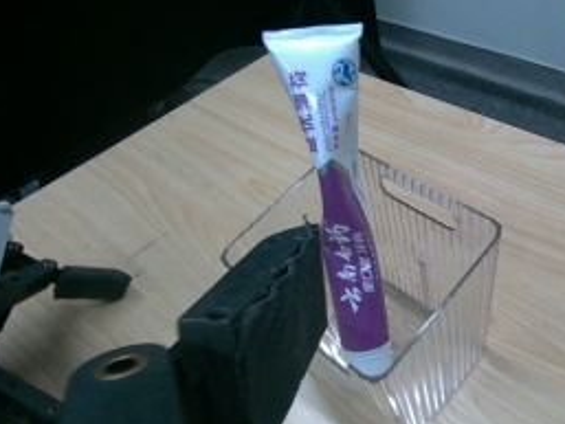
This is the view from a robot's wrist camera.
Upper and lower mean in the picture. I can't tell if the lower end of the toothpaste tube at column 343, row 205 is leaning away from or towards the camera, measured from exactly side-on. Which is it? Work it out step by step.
Ends: lower column 372, row 376; upper column 313, row 27
Axis, upper to lower (right, down, forward): [0.19, 0.95, 0.27]
Result: Away from the camera
